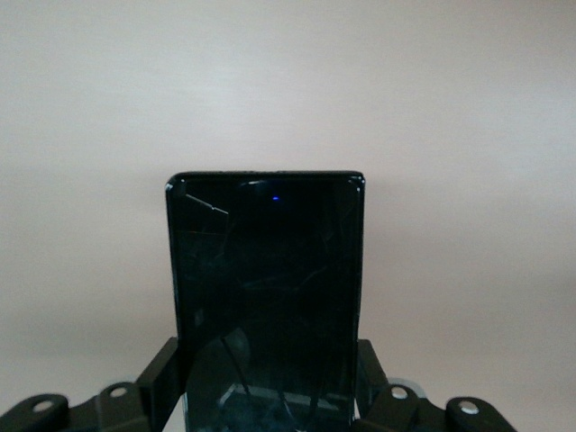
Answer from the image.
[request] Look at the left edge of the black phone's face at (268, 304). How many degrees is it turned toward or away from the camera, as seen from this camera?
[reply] 5° away from the camera
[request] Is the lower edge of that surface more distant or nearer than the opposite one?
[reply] more distant
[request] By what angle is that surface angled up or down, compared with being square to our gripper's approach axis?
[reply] 6° down
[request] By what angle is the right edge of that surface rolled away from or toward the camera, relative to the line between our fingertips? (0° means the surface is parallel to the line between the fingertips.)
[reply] 1° toward the camera
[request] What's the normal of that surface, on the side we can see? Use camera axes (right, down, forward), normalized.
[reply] (-0.03, 0.18, -0.98)
